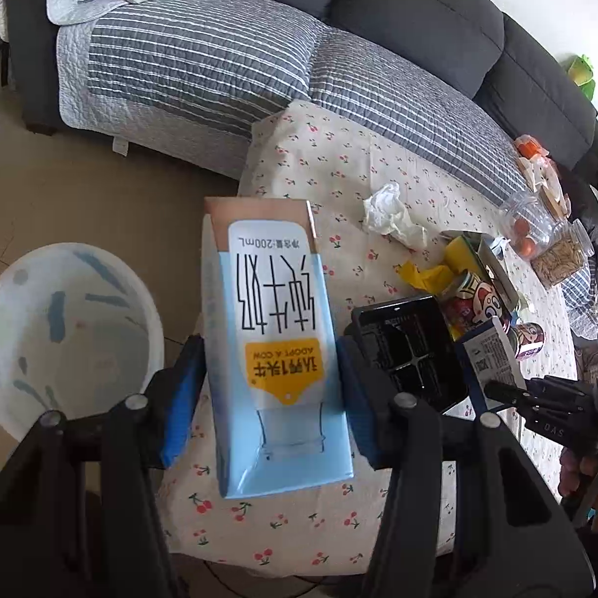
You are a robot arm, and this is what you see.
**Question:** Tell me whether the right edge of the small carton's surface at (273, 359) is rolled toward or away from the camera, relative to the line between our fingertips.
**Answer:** away from the camera

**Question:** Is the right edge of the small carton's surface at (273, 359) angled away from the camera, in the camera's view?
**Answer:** yes

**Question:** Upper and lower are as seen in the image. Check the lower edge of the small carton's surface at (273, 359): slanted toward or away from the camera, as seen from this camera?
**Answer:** toward the camera

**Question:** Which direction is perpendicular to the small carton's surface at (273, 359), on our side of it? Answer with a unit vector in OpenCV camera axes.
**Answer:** (0.26, -0.35, -0.90)

